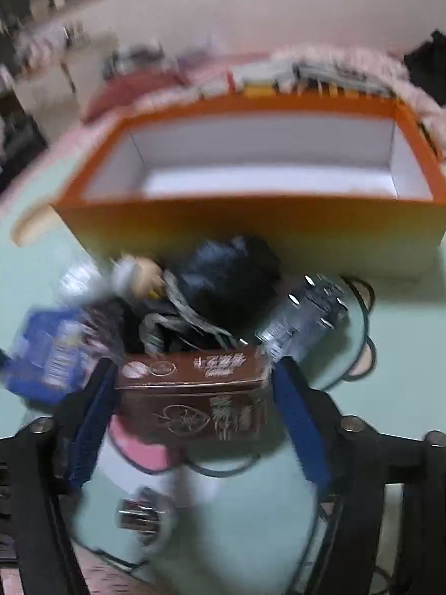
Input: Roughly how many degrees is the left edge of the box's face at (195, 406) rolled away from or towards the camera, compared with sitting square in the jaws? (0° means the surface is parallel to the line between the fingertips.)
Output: 4 deg away
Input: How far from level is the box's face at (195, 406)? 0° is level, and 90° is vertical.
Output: 64 deg
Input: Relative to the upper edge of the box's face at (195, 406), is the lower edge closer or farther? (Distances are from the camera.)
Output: farther
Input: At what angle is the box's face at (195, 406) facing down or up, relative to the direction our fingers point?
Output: 13 deg down
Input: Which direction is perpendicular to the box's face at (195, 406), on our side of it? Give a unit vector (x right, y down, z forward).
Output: x=0.01, y=0.51, z=-0.86
